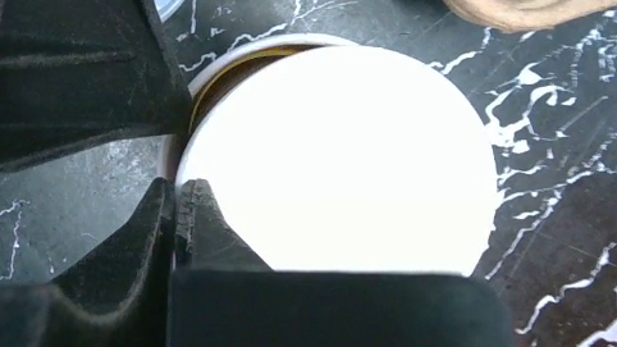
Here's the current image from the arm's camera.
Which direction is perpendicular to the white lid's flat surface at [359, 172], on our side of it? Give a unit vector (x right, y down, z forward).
x=0.31, y=0.26, z=-0.91
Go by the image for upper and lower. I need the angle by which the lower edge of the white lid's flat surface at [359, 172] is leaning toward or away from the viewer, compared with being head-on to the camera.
16 deg away
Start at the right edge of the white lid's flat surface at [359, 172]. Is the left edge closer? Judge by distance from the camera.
yes
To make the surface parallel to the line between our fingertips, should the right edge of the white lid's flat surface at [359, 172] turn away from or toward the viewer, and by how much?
turn it 7 deg toward the viewer
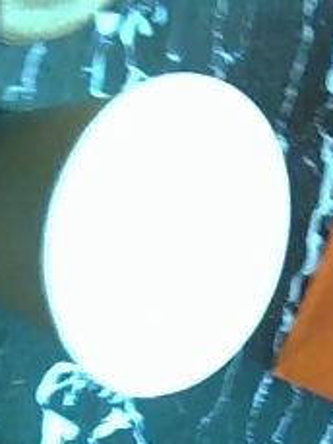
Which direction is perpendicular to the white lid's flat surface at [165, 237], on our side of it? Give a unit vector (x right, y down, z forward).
x=0.65, y=0.15, z=-0.75
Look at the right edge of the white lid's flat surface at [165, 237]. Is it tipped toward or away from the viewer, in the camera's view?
away
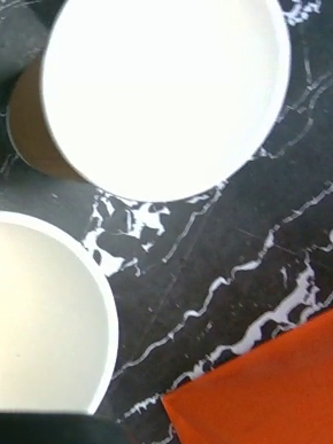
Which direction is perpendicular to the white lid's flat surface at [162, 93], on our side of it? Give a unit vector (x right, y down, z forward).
x=0.52, y=0.06, z=-0.85
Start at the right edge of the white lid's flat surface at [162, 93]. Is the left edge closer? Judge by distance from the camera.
yes
